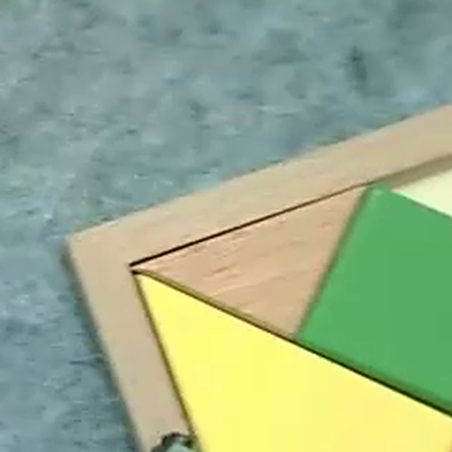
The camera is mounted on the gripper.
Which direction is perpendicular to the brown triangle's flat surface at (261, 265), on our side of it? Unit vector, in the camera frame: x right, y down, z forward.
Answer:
[0.26, -0.12, -0.96]
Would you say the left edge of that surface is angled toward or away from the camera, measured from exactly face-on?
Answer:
Toward
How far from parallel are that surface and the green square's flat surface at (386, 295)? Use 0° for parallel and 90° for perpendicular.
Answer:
1 degree
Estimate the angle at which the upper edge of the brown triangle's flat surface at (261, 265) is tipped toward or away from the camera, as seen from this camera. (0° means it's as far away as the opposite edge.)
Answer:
5 degrees away
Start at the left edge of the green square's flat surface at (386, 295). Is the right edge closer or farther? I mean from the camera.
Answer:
Farther
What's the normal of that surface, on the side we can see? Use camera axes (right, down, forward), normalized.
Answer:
[0.24, -0.12, -0.96]
